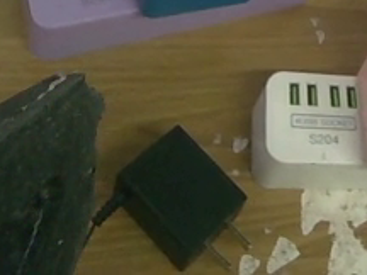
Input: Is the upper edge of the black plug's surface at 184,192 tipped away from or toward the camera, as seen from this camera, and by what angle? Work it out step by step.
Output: Normal (right, down, forward): (0.12, -0.39, -0.91)
Result: 20° away
